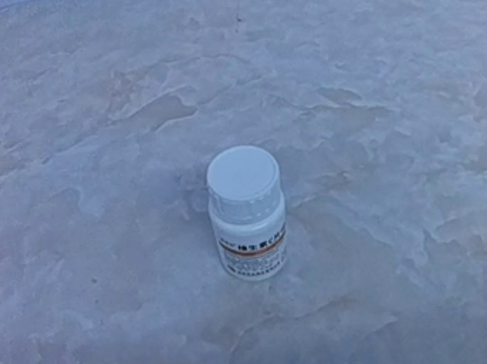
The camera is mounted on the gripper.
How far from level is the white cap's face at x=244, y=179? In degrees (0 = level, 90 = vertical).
6°.
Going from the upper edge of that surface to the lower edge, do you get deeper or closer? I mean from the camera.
Closer.
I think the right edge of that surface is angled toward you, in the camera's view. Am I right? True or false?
True.
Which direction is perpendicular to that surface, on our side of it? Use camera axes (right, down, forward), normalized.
[-0.12, -0.58, -0.81]
